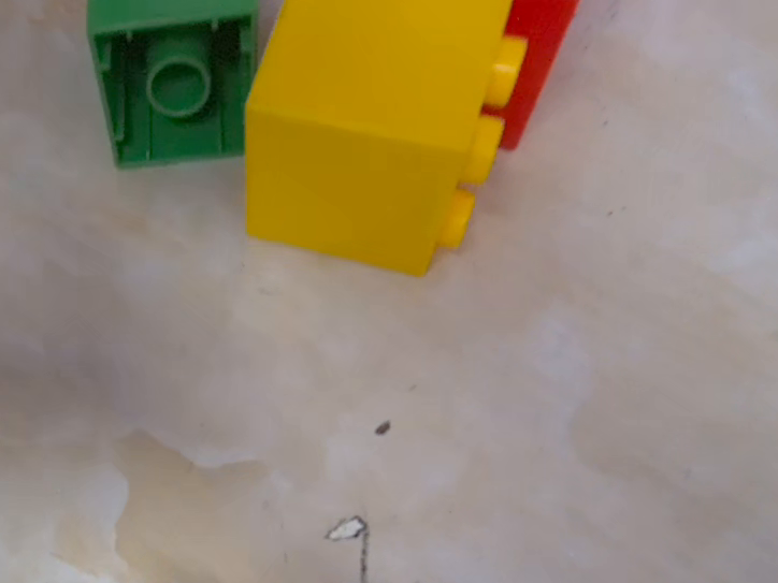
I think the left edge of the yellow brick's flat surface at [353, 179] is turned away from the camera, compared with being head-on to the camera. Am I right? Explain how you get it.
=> Normal (right, down, forward): [-0.22, 0.78, -0.59]
Result: Yes
